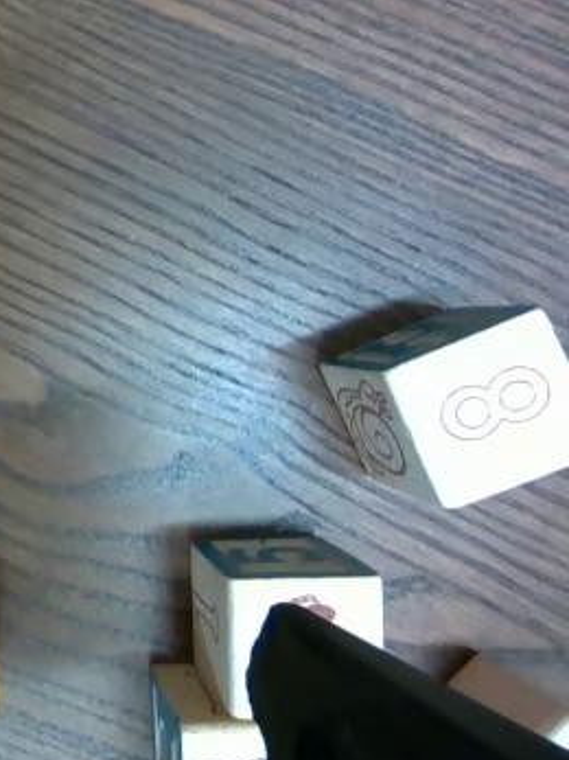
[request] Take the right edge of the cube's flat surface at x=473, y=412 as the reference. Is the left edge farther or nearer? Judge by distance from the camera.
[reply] nearer
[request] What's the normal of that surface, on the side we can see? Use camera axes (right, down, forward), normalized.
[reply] [0.30, 0.06, -0.95]
